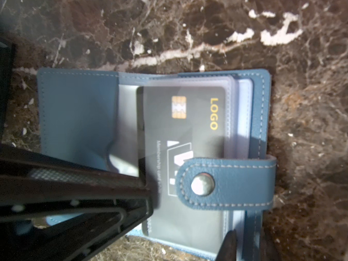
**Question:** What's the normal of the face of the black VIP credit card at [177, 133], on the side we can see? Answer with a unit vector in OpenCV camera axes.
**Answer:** (-0.66, 0.01, -0.75)

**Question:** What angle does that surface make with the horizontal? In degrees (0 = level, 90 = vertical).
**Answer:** 1°.

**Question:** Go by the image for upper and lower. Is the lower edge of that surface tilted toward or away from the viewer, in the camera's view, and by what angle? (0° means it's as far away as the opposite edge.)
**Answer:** Away from the viewer by 1°.

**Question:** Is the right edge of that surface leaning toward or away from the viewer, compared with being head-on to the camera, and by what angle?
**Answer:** Toward the viewer by 40°.

